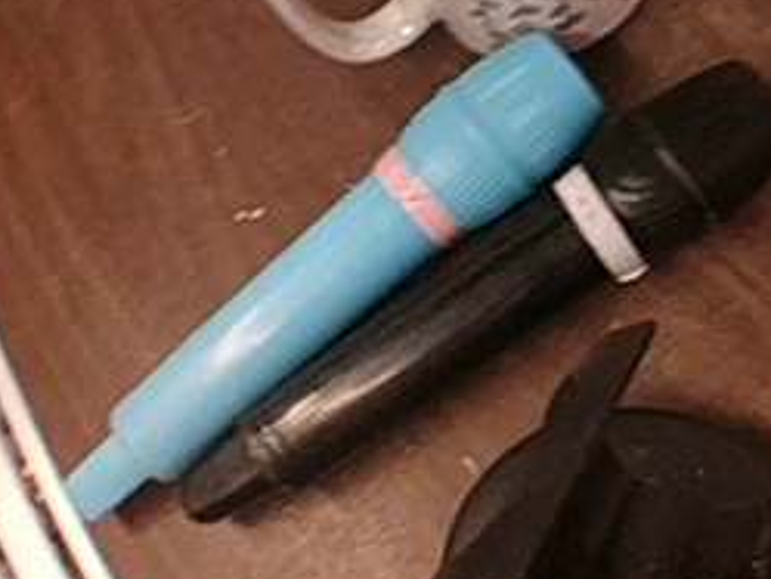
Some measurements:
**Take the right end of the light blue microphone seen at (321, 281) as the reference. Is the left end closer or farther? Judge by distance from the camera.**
Farther

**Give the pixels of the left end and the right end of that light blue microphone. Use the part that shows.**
(74, 507) and (574, 63)

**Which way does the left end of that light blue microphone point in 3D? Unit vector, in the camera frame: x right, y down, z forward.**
(-0.74, 0.64, 0.22)

